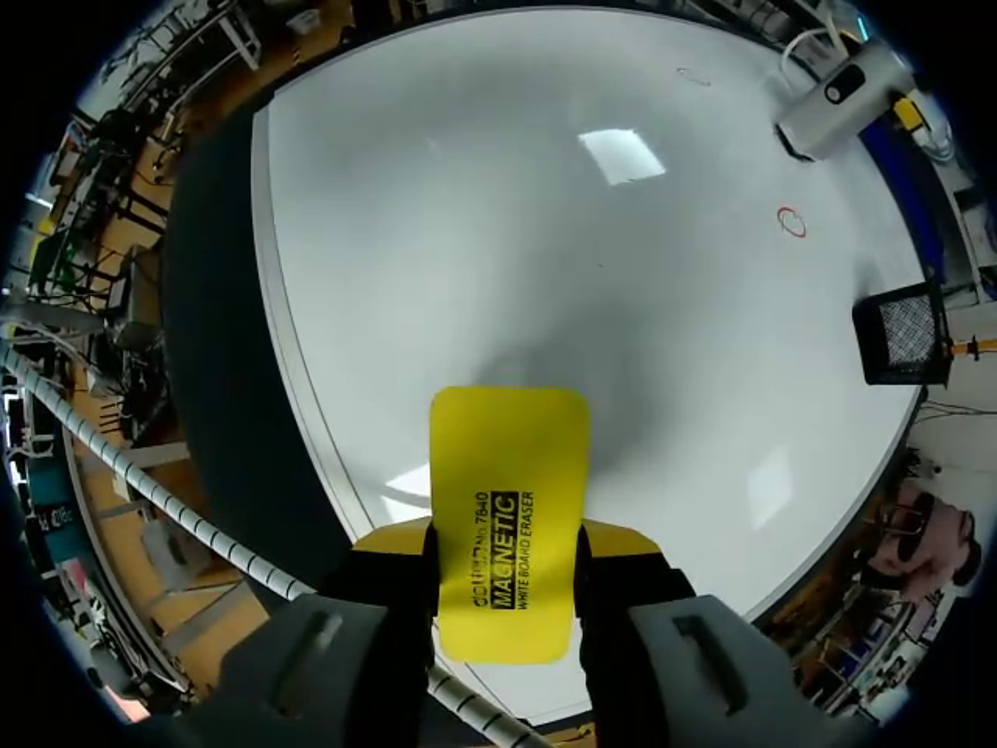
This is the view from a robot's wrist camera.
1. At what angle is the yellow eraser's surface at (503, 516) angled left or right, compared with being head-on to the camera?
2° right.
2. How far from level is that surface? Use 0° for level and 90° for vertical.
4°.
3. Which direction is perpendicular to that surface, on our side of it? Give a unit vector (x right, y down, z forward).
x=0.01, y=-0.12, z=-0.99
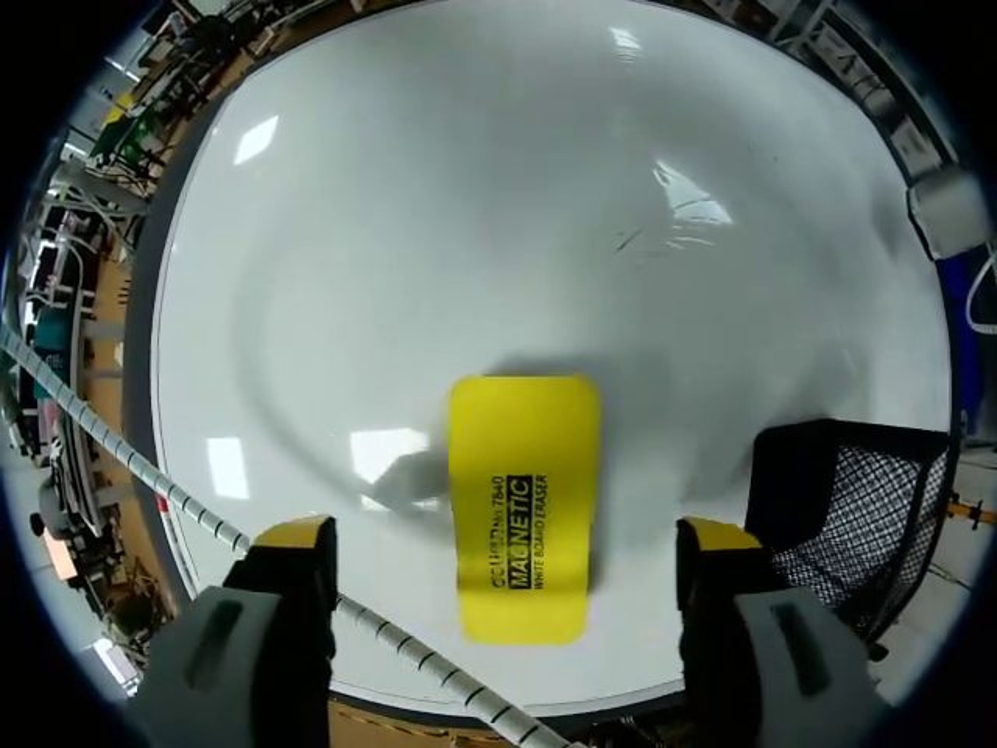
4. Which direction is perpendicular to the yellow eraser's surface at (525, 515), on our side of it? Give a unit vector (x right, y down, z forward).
x=-0.10, y=-0.06, z=-0.99
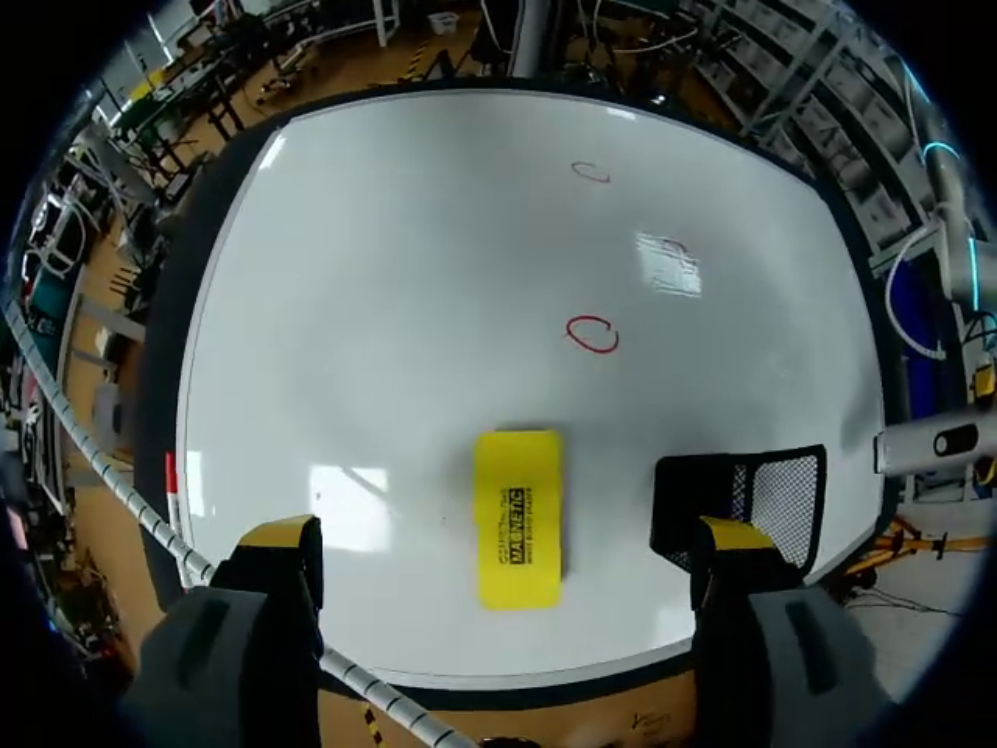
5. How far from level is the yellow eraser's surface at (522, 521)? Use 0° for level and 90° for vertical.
1°.
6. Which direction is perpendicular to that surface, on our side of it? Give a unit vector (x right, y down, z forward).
x=0.03, y=-0.22, z=-0.97
